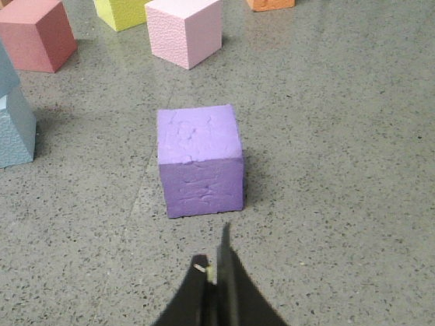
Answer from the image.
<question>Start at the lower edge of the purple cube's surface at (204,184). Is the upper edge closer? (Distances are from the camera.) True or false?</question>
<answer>True.</answer>
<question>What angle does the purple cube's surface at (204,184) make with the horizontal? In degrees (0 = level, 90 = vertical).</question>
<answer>89°.</answer>
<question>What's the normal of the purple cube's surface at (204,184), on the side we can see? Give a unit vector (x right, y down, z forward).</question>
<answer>(0.13, 0.68, -0.72)</answer>
